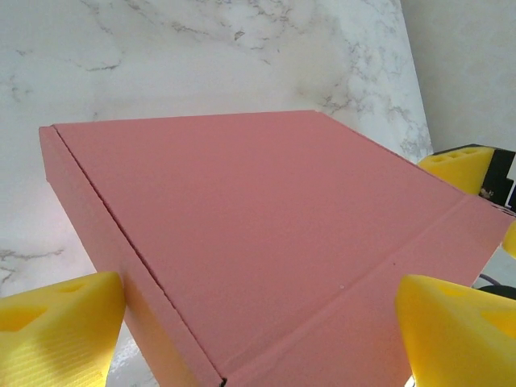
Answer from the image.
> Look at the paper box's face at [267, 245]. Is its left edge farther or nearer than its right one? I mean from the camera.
Nearer.
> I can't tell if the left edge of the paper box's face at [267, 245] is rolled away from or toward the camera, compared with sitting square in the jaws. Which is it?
Toward the camera.
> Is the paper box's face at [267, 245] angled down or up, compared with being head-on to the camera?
Up.
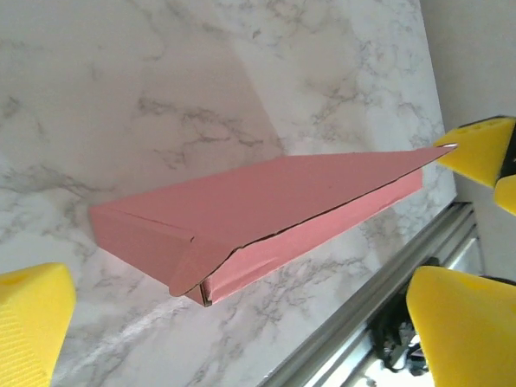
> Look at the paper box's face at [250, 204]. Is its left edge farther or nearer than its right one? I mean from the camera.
Farther.
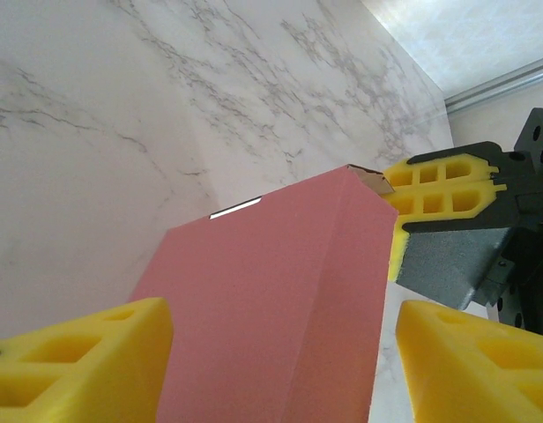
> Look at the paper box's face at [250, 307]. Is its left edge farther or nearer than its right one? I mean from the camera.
Farther.
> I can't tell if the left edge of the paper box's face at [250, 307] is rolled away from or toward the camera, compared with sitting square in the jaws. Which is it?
Away from the camera.
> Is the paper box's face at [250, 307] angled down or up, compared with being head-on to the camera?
Up.
